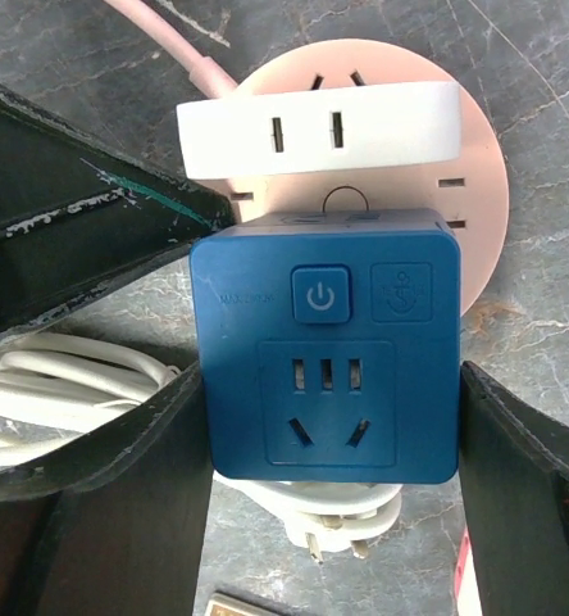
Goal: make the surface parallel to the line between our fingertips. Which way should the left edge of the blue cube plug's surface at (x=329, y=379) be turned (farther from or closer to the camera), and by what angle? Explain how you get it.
Normal (right, down, forward): [-0.17, 0.24, -0.96]
Line between the fingertips: [0.99, 0.00, -0.11]
Result: turn it 4 degrees closer to the camera
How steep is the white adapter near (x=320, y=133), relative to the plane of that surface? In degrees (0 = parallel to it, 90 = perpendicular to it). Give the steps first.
Ends: right (x=460, y=119); left (x=181, y=147)
Axis, left to right (right, down, forward): [0.99, -0.09, -0.13]
Other normal: [-0.17, 0.24, -0.96]
Result: 4 degrees
